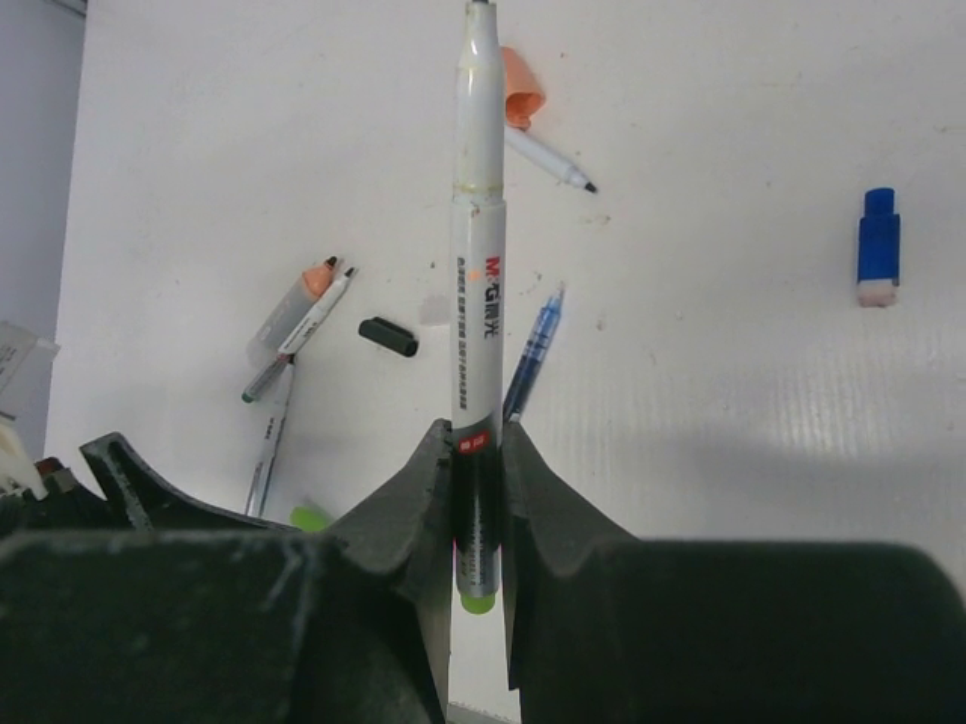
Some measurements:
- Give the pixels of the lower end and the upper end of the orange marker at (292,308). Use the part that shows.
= (249,361) and (335,257)
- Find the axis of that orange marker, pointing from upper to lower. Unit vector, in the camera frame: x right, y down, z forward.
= (-0.68, 0.63, 0.39)
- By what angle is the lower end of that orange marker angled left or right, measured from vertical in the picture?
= 40 degrees left.
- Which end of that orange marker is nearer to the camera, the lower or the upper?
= The upper end.
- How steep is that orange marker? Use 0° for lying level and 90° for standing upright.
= 1 degree.
